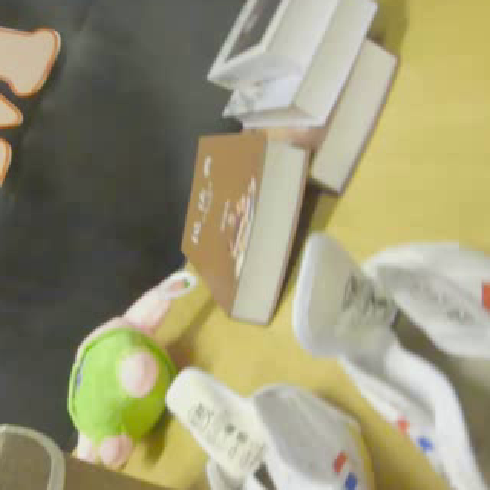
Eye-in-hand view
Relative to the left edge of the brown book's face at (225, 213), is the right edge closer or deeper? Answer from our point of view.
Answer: Closer
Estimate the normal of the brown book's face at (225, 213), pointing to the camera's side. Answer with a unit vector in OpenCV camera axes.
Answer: (-0.93, -0.18, -0.31)
